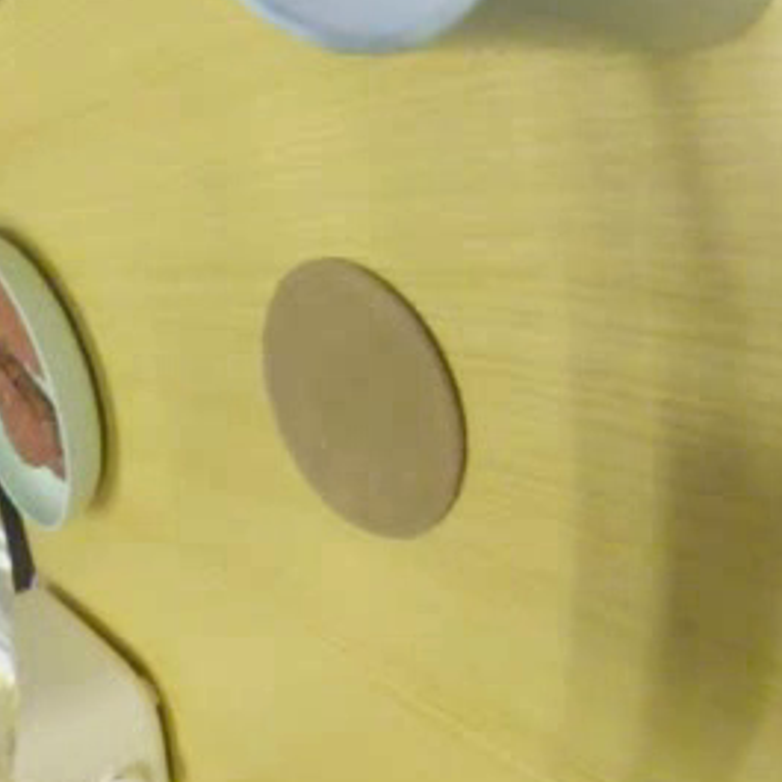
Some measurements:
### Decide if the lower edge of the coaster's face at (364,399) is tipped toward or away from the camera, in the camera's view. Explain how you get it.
Normal (right, down, forward): (-0.70, 0.28, -0.65)
Result: away

